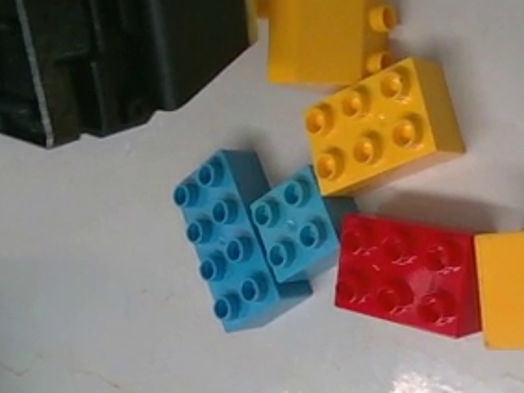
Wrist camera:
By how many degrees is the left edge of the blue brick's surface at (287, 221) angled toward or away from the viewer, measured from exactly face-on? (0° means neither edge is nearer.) 41 degrees away from the viewer
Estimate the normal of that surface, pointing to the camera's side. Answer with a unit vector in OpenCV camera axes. [-0.69, -0.02, -0.73]
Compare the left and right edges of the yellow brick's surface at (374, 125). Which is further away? the left edge
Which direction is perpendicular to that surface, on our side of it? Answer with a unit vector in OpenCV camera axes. [-0.68, -0.01, -0.73]
